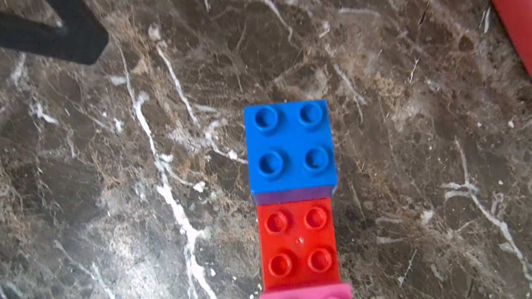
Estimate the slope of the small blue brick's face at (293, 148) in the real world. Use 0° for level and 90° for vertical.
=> 1 degree.
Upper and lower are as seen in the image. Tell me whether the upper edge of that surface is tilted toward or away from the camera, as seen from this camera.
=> Away.
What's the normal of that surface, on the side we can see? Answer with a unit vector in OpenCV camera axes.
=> [-0.06, -0.33, -0.94]
